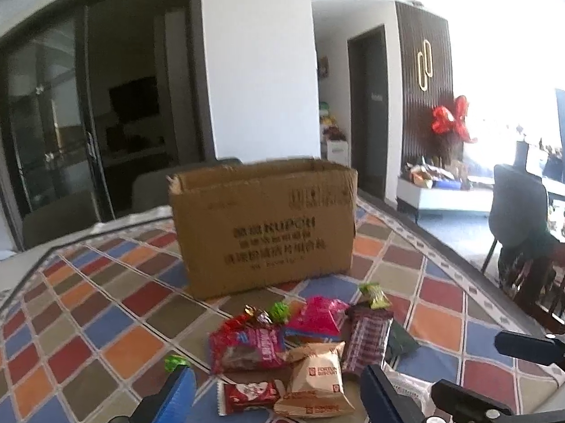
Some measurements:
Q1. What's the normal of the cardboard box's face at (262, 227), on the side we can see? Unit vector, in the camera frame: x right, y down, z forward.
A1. [0.26, 0.31, -0.92]

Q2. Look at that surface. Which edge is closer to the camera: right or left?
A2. The left edge

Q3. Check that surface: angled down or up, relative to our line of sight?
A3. Down

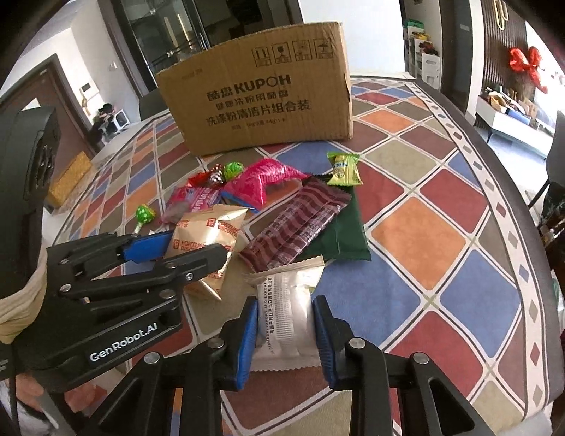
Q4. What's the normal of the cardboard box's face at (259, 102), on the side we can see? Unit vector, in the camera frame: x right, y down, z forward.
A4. [-0.17, 0.77, -0.62]

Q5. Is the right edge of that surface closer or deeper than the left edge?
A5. Closer

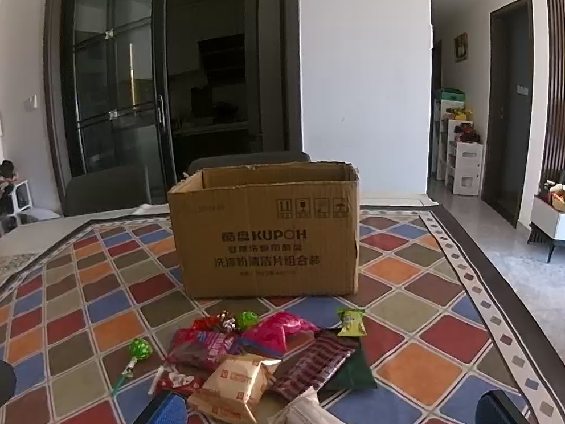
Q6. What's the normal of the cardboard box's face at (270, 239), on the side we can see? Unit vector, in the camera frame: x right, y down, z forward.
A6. [-0.11, 0.31, -0.94]

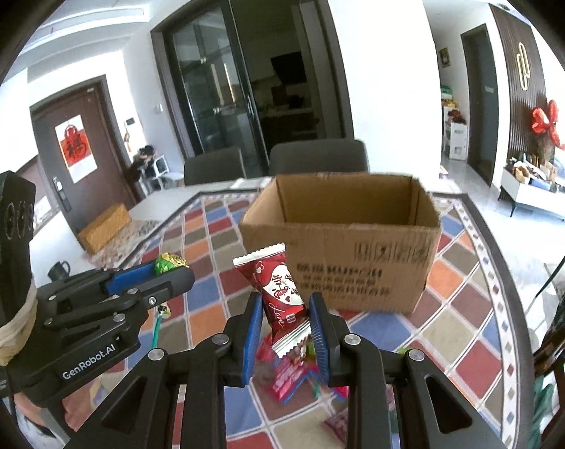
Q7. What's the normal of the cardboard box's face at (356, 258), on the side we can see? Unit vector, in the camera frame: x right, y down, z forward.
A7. [-0.32, 0.57, -0.76]

